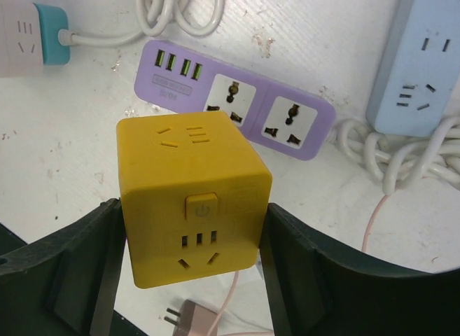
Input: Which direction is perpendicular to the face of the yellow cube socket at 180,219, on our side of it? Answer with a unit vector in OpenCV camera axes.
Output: x=0.29, y=0.50, z=-0.81
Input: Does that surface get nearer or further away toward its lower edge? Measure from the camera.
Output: further away
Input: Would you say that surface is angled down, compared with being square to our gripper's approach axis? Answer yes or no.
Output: no
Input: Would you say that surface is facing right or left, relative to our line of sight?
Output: right
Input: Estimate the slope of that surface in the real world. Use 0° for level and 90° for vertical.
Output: 24 deg
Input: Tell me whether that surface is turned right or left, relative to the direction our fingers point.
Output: right
